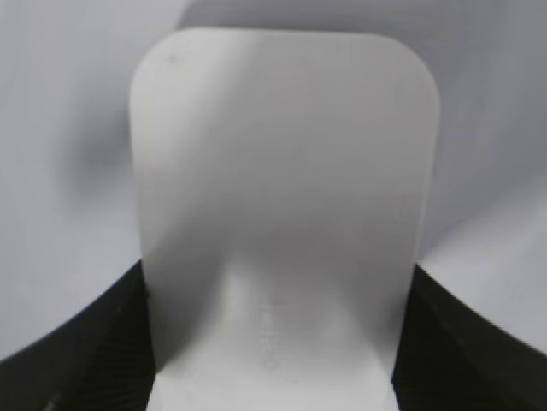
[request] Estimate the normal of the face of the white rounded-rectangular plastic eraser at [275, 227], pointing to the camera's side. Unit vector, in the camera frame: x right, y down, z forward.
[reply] (-0.05, 0.35, -0.94)
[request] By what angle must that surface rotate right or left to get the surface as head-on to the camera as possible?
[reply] Turn it right by 3 degrees
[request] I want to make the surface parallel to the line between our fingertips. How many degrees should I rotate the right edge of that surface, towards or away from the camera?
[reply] Turn it away from the camera by 4 degrees
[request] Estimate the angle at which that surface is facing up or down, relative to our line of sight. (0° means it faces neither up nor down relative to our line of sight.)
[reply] Down by 23 degrees
